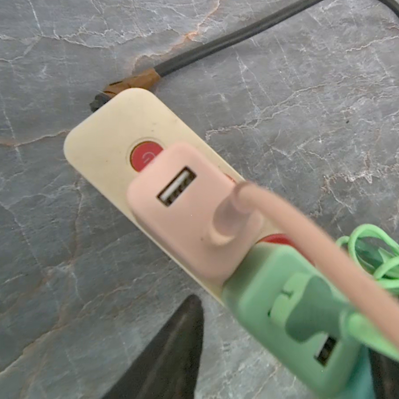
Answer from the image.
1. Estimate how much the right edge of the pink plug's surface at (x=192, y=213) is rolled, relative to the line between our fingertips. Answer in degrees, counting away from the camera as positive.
17
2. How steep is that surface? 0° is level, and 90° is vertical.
1 degree.
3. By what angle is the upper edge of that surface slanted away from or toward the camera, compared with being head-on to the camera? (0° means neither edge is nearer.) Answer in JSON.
{"direction": "away", "degrees": 7}
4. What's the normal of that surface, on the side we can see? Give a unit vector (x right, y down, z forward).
(0.03, -0.16, -0.99)
